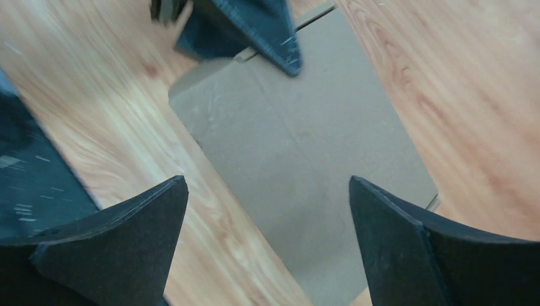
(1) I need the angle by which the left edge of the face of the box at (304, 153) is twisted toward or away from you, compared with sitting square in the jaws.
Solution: toward me by 17 deg
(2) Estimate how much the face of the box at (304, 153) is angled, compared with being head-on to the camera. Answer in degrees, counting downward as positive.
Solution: -1
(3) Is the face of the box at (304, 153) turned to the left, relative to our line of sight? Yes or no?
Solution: no
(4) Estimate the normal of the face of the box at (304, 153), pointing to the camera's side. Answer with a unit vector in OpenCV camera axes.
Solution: [0.29, -0.02, -0.96]
